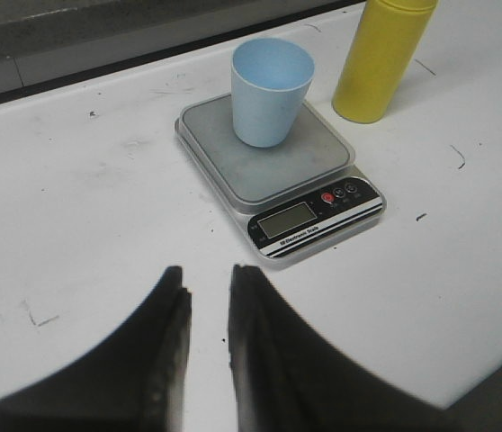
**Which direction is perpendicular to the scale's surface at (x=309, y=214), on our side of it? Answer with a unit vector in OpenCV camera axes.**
[0.19, -0.49, -0.85]

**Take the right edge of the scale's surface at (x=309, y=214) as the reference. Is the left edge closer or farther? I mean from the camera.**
closer

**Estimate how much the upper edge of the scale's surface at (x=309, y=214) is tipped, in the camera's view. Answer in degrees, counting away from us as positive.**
31

